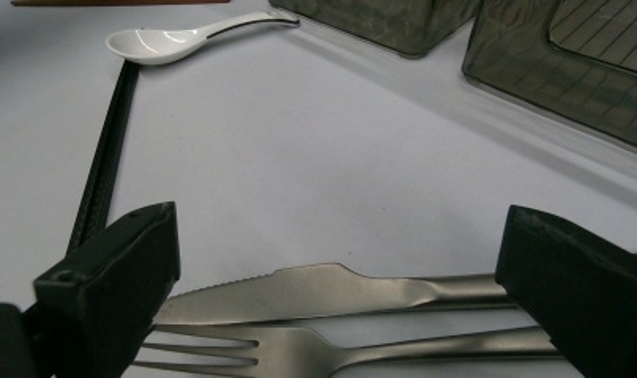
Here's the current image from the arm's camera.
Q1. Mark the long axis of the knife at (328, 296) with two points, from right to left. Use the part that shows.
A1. (509, 287) and (156, 303)

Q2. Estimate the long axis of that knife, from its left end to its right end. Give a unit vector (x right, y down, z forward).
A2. [0.99, -0.08, -0.08]

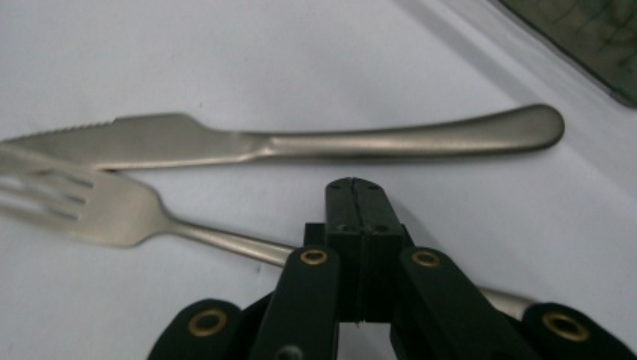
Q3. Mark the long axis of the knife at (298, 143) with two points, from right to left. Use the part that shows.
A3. (563, 140) and (7, 147)

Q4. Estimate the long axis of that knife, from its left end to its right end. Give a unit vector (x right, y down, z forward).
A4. [1.00, -0.01, -0.01]

